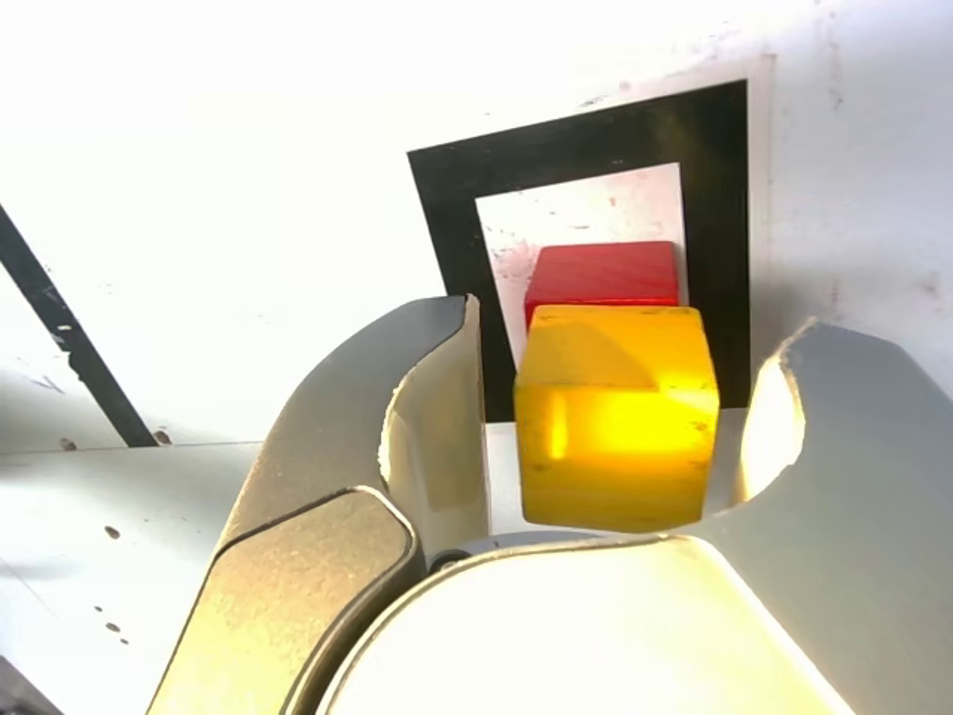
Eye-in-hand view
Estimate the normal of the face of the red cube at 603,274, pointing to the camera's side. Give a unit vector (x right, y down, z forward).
x=-0.13, y=-0.86, z=-0.49

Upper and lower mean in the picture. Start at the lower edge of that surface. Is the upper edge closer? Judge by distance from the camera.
No

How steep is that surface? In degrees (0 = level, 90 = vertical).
89°

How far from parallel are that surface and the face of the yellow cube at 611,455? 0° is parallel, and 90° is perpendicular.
83°

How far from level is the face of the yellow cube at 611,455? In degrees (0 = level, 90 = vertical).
8°

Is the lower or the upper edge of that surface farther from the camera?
Lower

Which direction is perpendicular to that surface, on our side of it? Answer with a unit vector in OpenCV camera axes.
x=-0.21, y=0.40, z=-0.89

